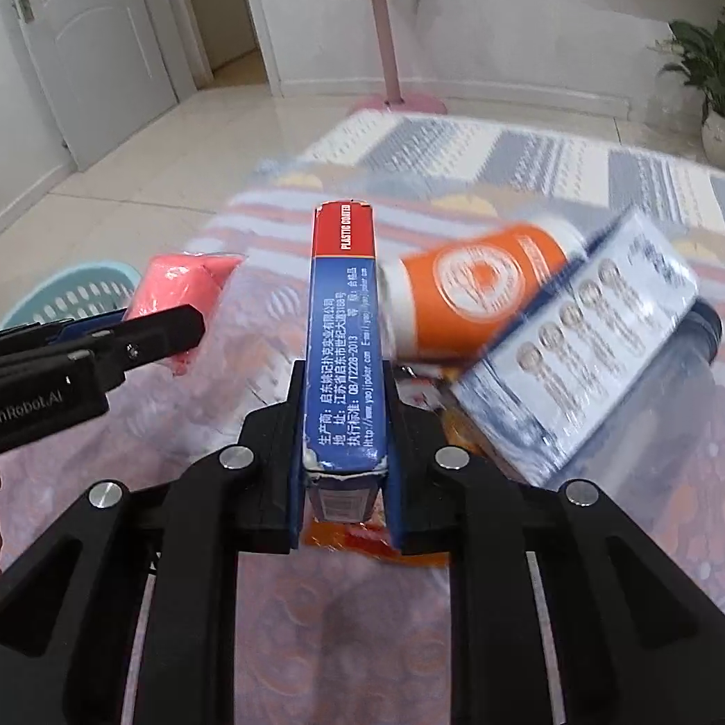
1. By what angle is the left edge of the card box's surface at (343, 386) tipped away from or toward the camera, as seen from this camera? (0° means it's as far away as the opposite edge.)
Away from the camera by 3 deg.
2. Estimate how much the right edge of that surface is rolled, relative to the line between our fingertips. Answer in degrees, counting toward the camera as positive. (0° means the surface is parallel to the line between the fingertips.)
3
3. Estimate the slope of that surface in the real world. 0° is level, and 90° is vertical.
7 deg.
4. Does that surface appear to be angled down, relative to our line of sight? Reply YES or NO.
NO
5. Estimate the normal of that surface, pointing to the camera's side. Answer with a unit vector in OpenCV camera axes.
(-0.02, -0.57, -0.82)
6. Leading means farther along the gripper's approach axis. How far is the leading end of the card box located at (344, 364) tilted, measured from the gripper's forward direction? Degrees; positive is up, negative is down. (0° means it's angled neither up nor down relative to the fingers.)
31
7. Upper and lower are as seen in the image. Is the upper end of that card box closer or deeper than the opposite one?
Deeper.
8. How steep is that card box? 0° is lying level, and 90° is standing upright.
4 deg.
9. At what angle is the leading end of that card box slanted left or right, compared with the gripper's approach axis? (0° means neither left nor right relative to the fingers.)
0 deg.
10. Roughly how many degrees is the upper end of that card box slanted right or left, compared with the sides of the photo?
0 deg.
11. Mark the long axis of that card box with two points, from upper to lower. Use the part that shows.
(344, 200) and (344, 525)
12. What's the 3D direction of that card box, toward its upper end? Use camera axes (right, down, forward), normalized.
(-0.03, -0.84, 0.53)
